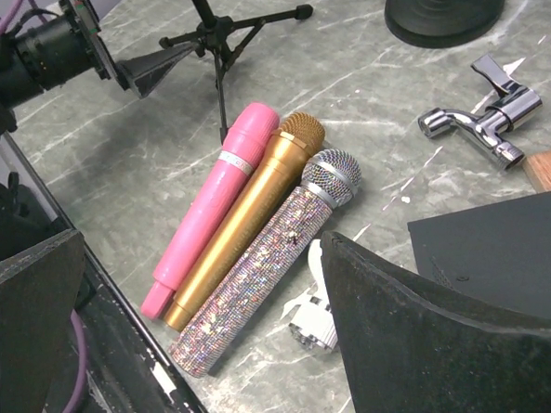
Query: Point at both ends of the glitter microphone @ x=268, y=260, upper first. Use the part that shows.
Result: x=349, y=154 and x=183, y=369
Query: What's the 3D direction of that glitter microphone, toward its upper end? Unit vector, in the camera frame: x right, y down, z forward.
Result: (0.61, -0.79, 0.12)
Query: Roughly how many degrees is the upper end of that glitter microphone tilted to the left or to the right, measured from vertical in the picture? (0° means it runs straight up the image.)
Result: Right by 38 degrees
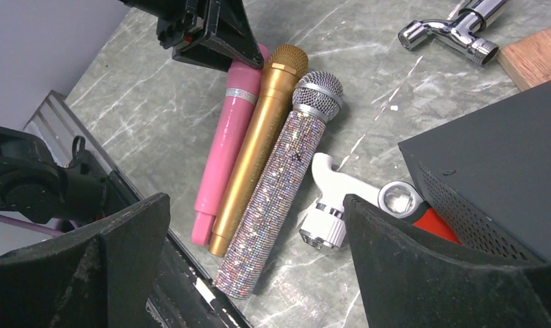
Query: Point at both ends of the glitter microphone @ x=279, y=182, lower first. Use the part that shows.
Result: x=228, y=295 and x=328, y=72
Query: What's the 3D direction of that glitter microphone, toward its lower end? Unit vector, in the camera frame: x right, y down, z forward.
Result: (-0.41, 0.91, -0.05)
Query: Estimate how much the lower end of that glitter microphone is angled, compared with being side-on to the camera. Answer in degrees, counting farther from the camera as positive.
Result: 0
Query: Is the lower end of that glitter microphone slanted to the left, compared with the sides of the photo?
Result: Yes
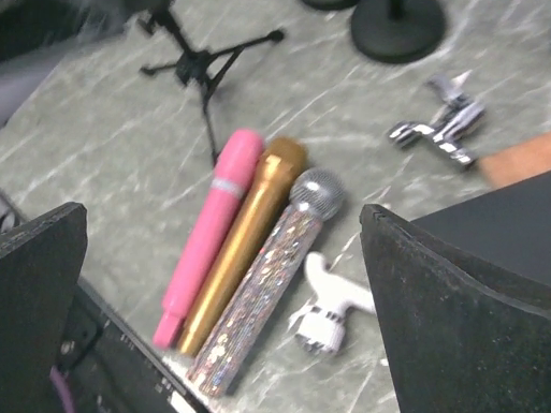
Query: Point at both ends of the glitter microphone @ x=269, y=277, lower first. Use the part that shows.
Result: x=201, y=391 and x=330, y=172
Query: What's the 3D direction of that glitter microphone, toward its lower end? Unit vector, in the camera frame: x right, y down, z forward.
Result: (-0.51, 0.85, -0.12)
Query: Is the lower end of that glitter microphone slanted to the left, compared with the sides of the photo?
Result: Yes
